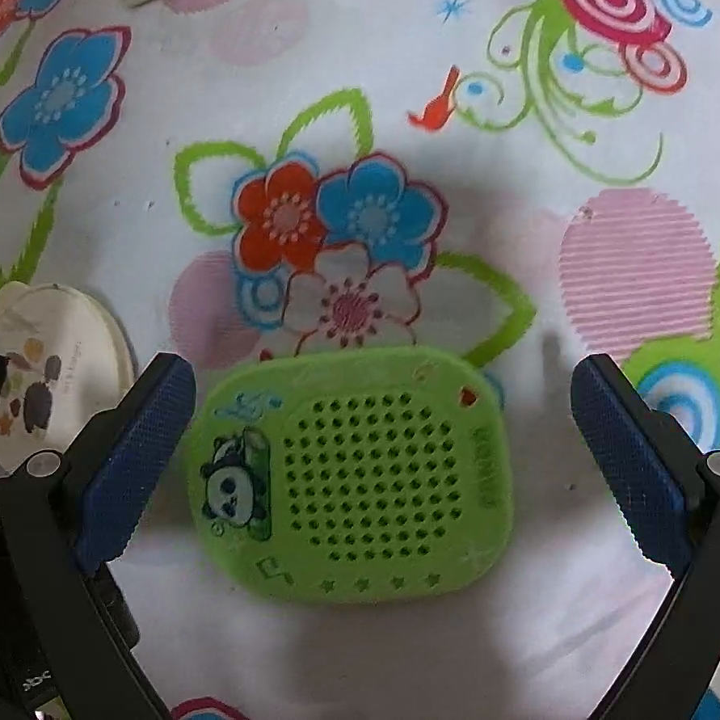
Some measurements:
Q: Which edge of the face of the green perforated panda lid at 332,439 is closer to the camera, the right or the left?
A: the right edge
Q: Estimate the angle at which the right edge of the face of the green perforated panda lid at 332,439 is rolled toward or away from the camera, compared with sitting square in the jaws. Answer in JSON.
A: {"direction": "toward", "degrees": 6}
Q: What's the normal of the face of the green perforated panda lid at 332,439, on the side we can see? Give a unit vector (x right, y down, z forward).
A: (-0.14, -0.17, -0.98)
